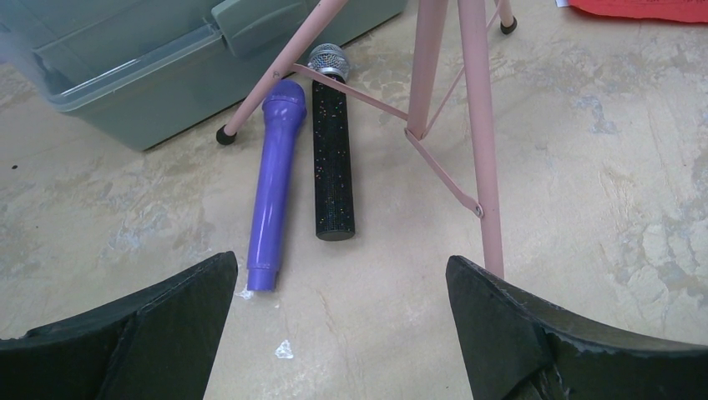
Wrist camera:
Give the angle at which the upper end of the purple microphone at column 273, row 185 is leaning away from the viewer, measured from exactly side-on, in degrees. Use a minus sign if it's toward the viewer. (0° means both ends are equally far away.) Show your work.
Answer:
Ends: upper column 286, row 79; lower column 261, row 291
Axis, lower to upper (right, down, forward): [0.04, -0.95, 0.32]
Result: 21
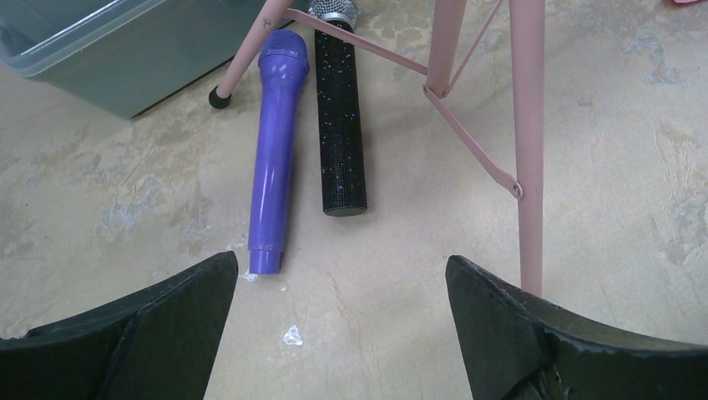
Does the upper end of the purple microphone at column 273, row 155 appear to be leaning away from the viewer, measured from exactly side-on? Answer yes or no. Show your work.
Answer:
Ends: upper column 285, row 29; lower column 263, row 274
Axis, lower to upper (right, down, forward): [0.04, -0.98, 0.19]
Result: yes
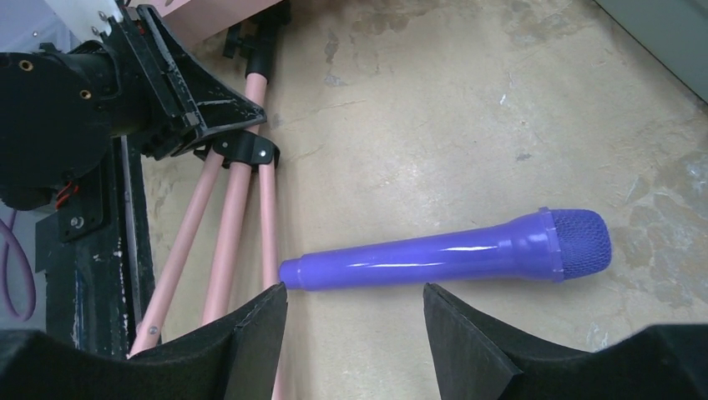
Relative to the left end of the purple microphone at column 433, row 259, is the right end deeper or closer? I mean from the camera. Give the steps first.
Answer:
Ends: right column 609, row 240; left column 280, row 275
Axis, left to right (right, down, forward): [0.91, -0.17, -0.39]
Result: closer
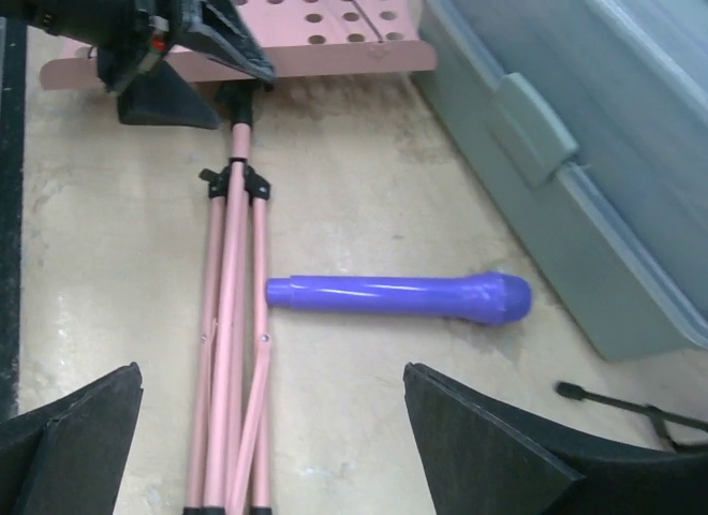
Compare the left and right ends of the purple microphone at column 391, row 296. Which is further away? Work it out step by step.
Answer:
Ends: left column 266, row 290; right column 531, row 302
Axis, right to left (right, down, forward): [-0.99, -0.04, -0.12]
Result: the right end
